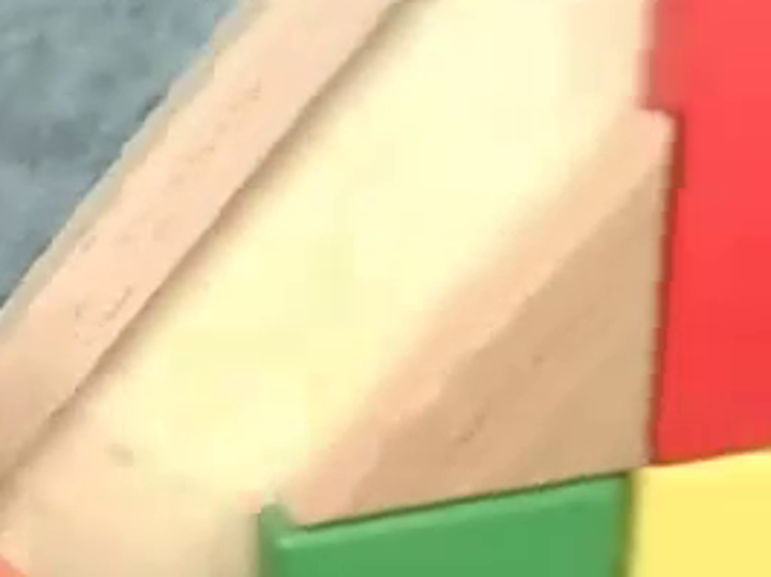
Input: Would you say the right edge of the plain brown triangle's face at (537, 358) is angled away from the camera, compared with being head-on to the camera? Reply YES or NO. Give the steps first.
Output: Normal (right, down, forward): [0.34, 0.26, -0.91]
Result: YES
